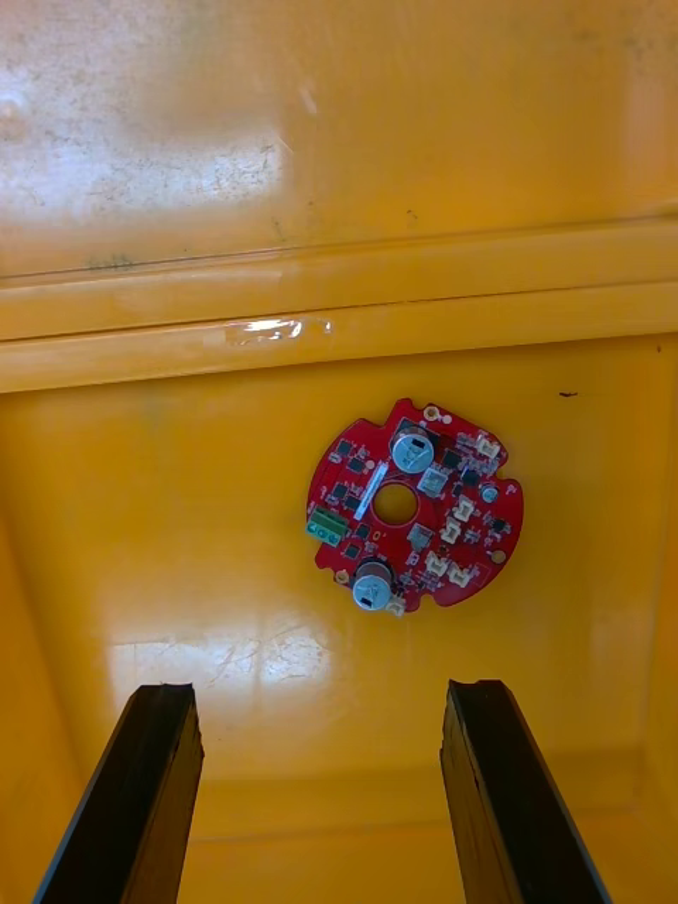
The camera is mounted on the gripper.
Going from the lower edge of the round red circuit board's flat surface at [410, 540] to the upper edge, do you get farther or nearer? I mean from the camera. Nearer.
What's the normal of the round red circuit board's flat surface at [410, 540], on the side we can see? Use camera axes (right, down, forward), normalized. [-0.13, 0.23, -0.96]
